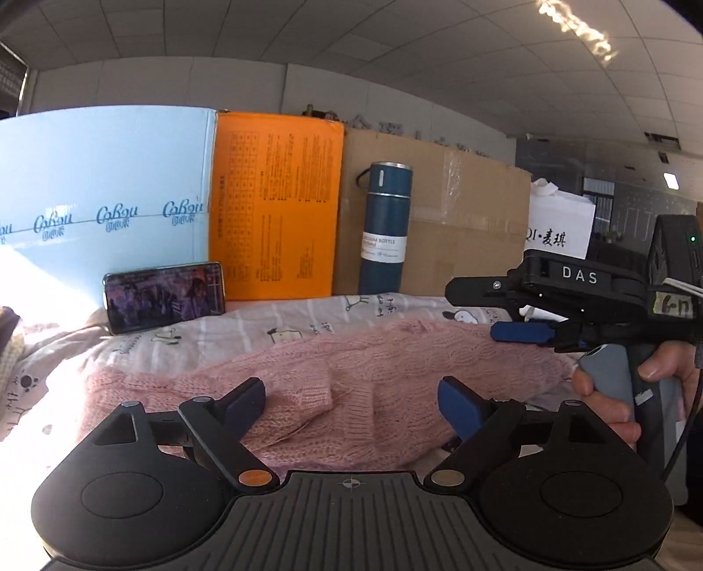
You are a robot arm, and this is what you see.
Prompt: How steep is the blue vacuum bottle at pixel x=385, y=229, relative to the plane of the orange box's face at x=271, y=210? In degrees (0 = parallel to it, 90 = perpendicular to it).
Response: 2°

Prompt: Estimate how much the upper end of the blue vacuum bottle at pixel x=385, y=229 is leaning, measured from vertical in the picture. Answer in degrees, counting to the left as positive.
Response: -6

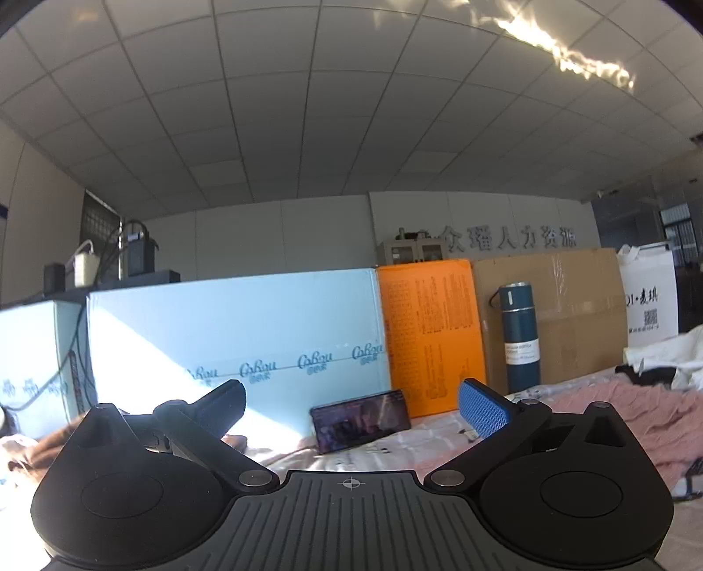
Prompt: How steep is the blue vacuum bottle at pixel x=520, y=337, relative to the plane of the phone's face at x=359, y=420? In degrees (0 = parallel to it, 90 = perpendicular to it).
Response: 16°

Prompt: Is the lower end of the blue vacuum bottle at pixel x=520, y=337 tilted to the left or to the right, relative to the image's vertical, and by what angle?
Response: Right by 5°

